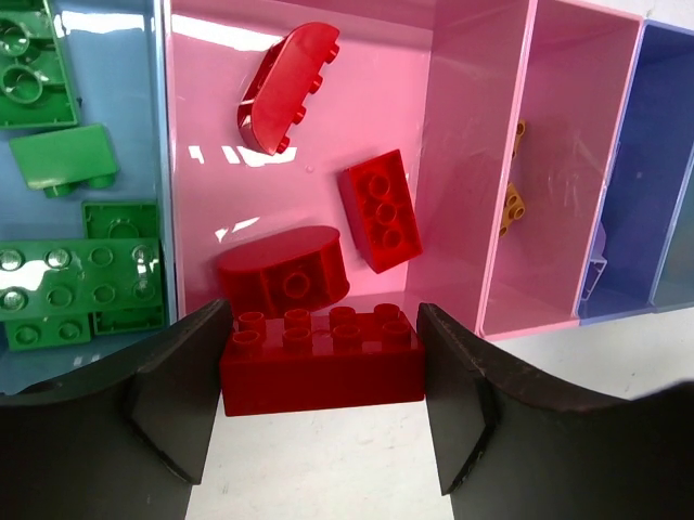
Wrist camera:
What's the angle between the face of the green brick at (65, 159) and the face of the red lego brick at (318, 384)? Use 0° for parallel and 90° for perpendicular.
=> 21 deg
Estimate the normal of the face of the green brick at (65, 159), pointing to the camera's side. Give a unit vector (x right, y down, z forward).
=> x=0.43, y=0.20, z=-0.88
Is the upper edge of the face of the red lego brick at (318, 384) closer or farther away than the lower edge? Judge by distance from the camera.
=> closer
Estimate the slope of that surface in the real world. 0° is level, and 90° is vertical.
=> 19 deg
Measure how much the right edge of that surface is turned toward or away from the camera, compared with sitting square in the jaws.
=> 5 deg away
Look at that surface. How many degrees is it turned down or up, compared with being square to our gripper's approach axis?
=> 33 deg up
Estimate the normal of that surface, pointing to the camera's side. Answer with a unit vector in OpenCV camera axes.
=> x=0.09, y=0.29, z=-0.95
